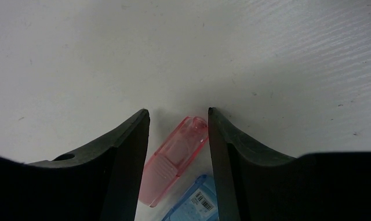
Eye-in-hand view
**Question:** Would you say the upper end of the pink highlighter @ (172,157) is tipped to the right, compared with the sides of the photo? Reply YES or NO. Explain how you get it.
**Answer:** Ends: upper (202,118); lower (140,200)
Result: YES

